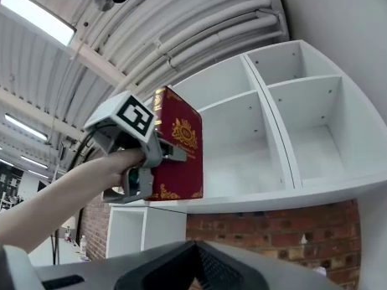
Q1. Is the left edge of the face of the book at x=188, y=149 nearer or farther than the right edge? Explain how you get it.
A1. Normal (right, down, forward): x=0.80, y=-0.23, z=-0.55
Result: nearer

